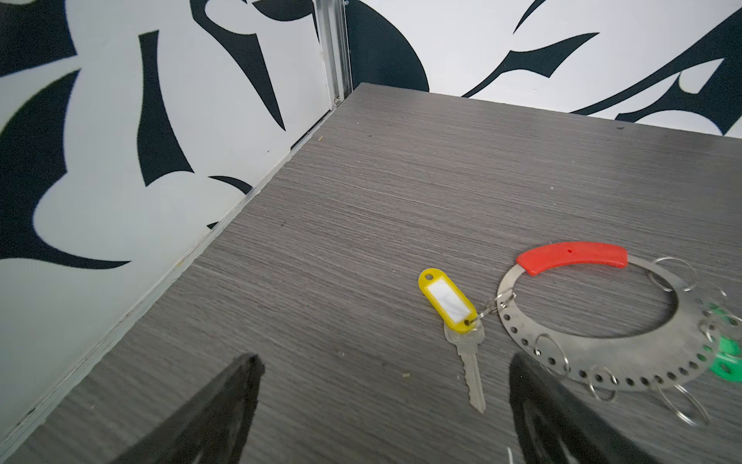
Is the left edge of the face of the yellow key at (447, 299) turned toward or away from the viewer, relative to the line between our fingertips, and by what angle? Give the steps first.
Normal (right, down, forward): [-0.11, -0.70, -0.71]
Line between the fingertips: [1.00, 0.00, -0.02]
Result: 5 degrees away from the viewer.
